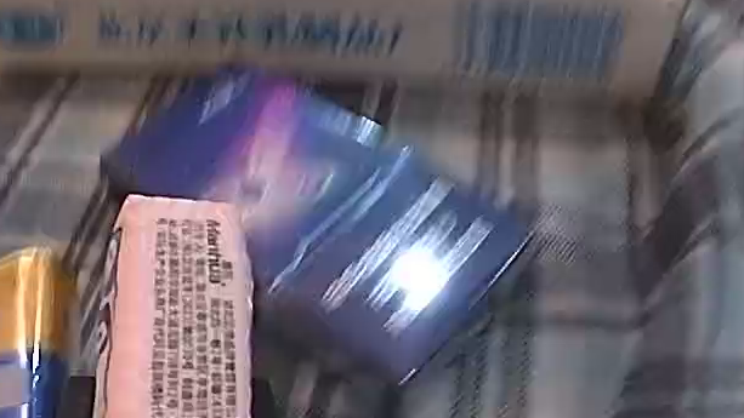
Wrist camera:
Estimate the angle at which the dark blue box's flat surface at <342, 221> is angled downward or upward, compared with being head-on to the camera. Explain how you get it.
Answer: Normal (right, down, forward): [0.01, -0.63, -0.78]
Result: Up by 38 deg
